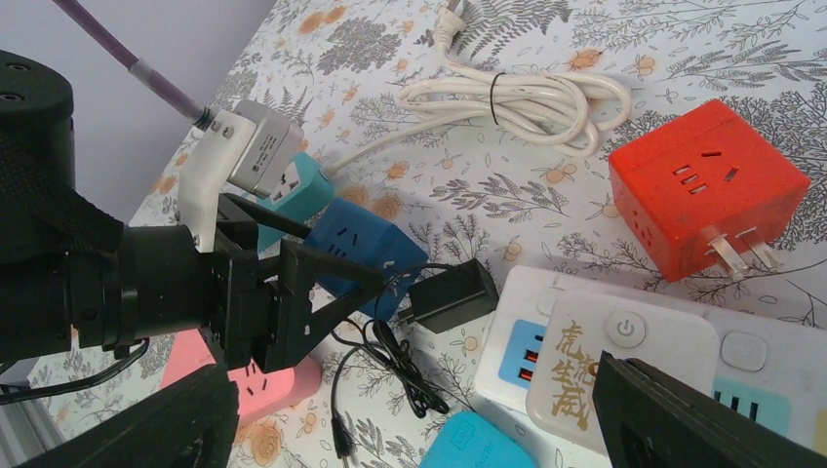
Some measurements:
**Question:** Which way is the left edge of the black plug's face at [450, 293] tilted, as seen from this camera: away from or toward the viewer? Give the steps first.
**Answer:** Normal (right, down, forward): [-0.44, -0.35, -0.83]
Result: away

